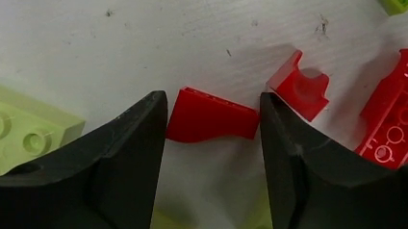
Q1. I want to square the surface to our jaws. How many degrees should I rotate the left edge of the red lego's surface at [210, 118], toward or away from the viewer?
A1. 0 degrees

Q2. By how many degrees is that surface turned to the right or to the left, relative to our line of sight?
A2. left by 4 degrees

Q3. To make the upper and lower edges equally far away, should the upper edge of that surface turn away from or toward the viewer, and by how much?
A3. turn it away from the viewer by 7 degrees

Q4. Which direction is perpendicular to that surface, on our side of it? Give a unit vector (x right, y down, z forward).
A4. (-0.09, 0.11, -0.99)

